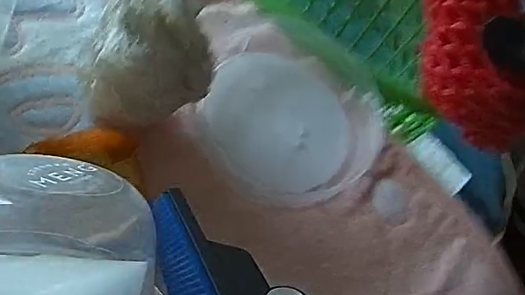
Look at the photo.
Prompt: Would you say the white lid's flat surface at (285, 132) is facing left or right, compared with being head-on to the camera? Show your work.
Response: Normal (right, down, forward): [0.35, -0.50, -0.79]
Result: Right

